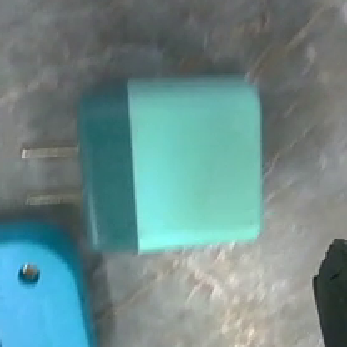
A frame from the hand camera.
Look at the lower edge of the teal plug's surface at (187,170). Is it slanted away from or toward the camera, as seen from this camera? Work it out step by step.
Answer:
Normal (right, down, forward): x=0.17, y=0.22, z=-0.96
Result: away from the camera
